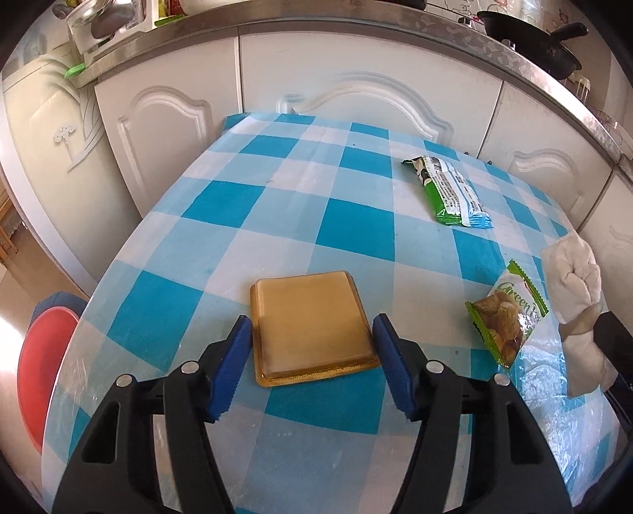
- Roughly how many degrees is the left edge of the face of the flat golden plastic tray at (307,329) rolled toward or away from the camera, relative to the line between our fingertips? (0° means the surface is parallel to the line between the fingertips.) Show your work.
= Normal (right, down, forward): (0.01, -0.66, -0.75)
Line between the fingertips: (1.00, 0.01, 0.03)
Result: Away from the camera by 1°.
